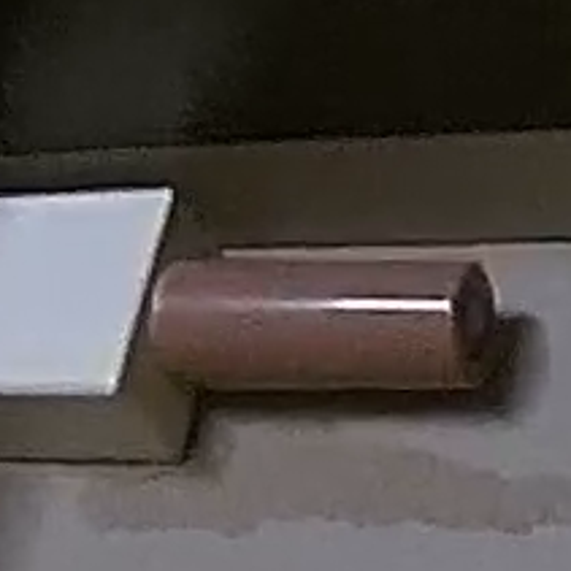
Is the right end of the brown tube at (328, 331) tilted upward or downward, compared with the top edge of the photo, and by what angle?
downward by 2 degrees
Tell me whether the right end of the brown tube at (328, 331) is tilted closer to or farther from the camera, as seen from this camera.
closer to the camera
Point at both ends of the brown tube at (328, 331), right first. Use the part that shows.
(510, 336) and (147, 326)
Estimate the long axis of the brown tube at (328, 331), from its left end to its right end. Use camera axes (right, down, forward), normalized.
x=0.90, y=0.02, z=-0.44
